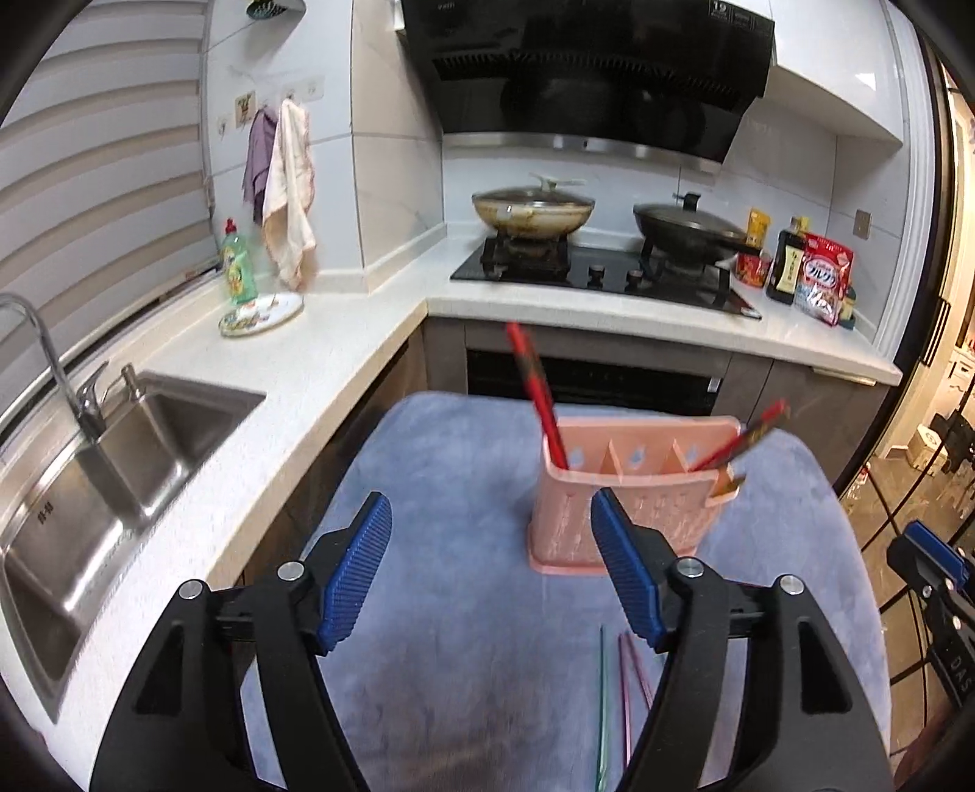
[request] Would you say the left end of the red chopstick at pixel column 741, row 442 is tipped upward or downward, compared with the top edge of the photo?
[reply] Downward.
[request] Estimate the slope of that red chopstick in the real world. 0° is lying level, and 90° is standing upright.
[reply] 62°.
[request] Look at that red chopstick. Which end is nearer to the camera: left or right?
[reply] The right end.
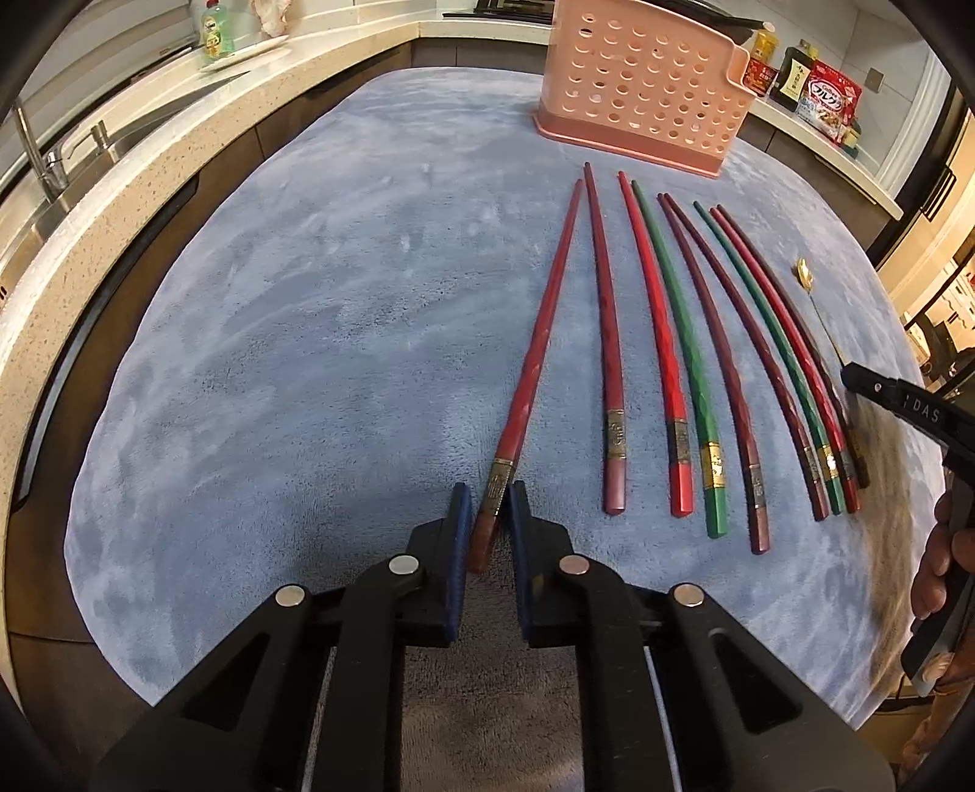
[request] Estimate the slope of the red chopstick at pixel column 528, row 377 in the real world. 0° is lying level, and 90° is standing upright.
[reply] 0°.
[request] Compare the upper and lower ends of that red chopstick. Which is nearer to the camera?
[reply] The lower end.
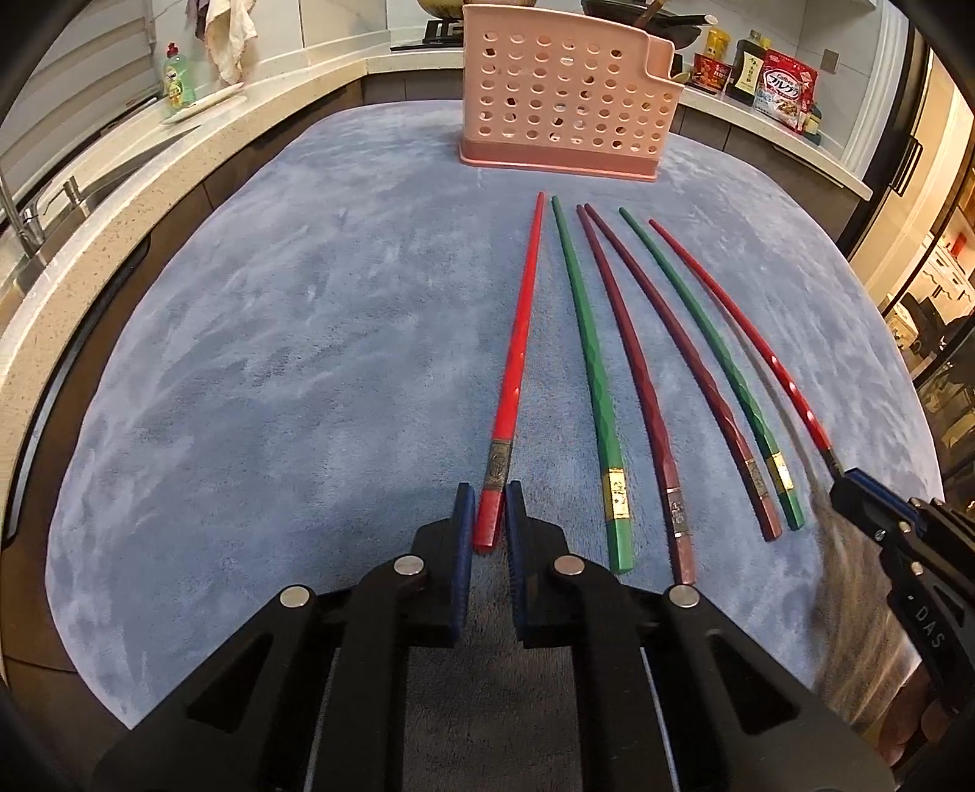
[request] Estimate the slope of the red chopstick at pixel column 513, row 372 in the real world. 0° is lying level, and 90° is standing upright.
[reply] 0°.
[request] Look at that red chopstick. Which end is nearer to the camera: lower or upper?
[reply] The lower end.
